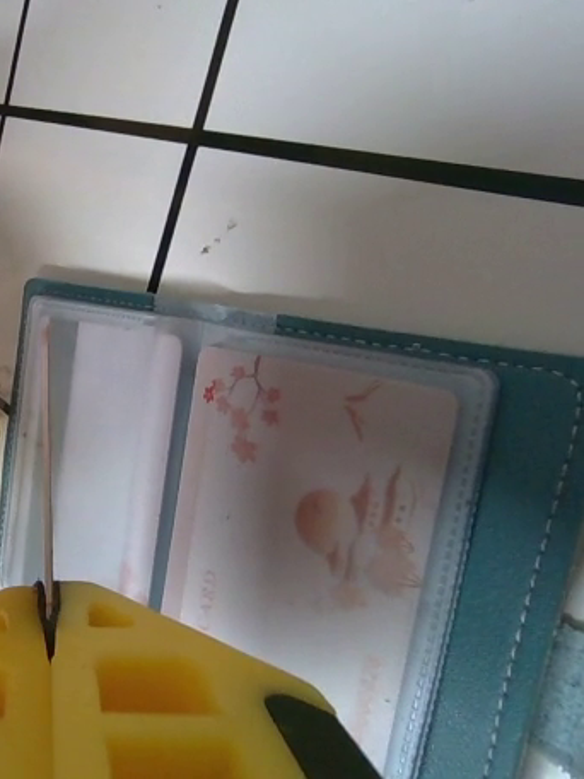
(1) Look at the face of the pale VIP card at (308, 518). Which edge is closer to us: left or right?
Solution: Right.
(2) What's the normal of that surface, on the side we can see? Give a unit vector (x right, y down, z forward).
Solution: (-0.53, -0.01, -0.85)
